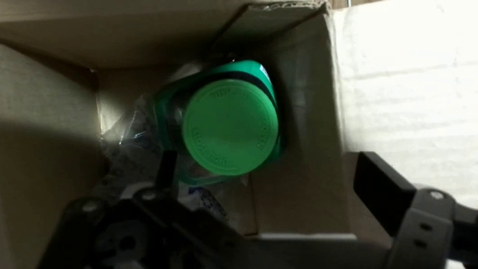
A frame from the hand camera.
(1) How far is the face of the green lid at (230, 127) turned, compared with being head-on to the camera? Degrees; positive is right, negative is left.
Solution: 6
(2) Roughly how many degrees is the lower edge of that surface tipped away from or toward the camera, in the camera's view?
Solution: 6° away
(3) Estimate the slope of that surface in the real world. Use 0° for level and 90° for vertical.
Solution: 2°
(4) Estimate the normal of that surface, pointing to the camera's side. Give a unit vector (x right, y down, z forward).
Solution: (0.12, 0.12, -0.99)
